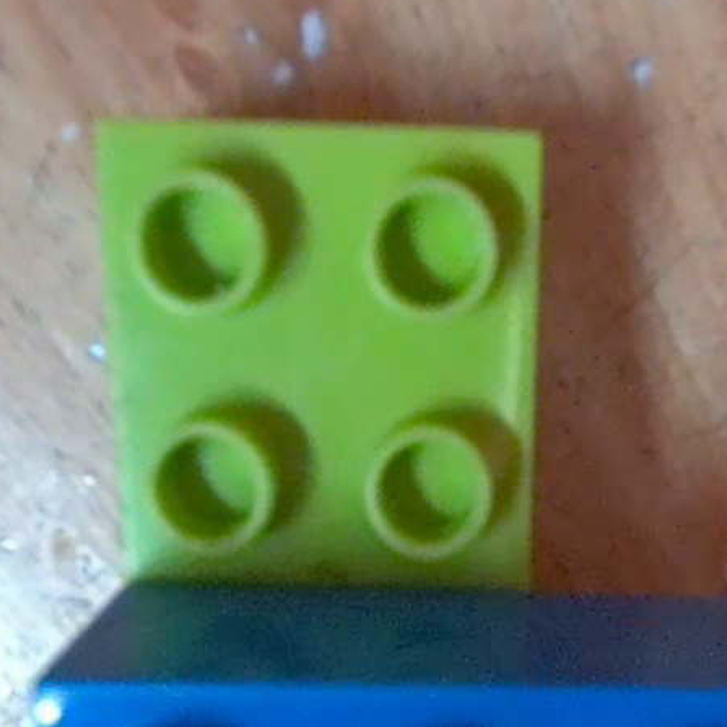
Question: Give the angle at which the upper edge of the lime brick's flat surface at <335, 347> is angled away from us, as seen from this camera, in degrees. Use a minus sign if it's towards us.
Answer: -6

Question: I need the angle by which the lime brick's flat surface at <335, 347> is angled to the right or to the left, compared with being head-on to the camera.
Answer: To the left by 8 deg

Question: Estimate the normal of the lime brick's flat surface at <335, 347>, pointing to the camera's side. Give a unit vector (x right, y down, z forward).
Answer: [-0.12, 0.12, -0.99]

